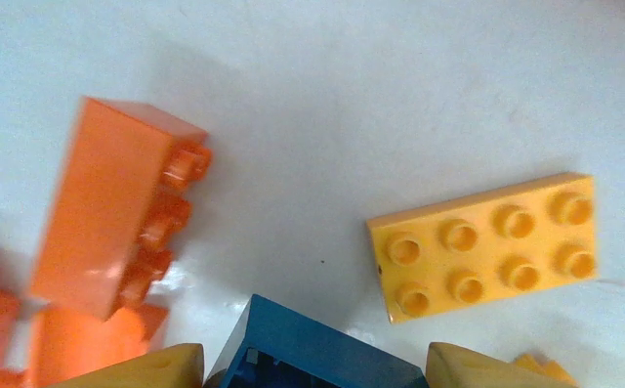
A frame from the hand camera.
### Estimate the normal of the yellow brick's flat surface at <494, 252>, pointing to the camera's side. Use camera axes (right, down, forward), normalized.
x=0.02, y=0.15, z=-0.99

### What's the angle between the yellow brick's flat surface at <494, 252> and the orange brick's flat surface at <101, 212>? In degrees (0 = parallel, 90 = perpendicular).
1°

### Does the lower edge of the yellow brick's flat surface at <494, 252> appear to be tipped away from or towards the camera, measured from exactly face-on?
Away from the camera

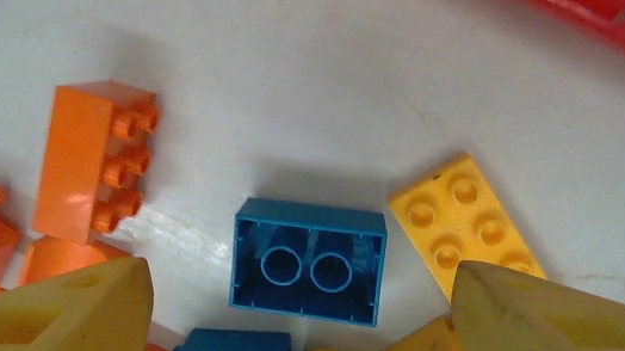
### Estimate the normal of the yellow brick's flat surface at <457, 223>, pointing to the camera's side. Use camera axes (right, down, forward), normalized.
x=-0.10, y=0.20, z=-0.97

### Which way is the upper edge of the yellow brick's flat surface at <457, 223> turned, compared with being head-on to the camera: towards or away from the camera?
Towards the camera

